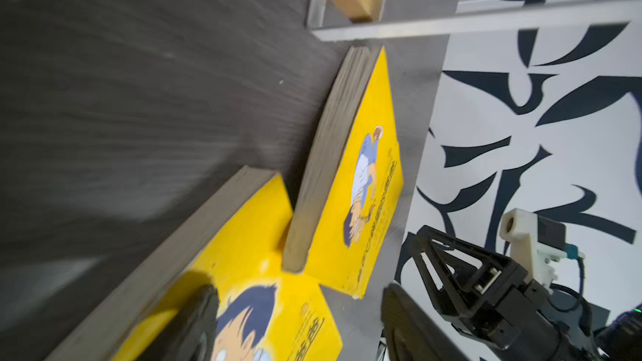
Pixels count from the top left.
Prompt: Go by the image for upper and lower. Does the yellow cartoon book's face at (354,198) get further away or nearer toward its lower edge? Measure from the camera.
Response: Further away

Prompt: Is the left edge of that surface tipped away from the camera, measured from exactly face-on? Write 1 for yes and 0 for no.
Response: 0

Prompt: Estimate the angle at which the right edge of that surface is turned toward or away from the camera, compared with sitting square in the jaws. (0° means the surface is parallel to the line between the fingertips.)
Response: Away from the camera by 56 degrees

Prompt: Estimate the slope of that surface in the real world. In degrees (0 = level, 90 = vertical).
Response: 5 degrees

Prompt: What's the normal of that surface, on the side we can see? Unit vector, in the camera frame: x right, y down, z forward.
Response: (0.88, 0.24, -0.41)

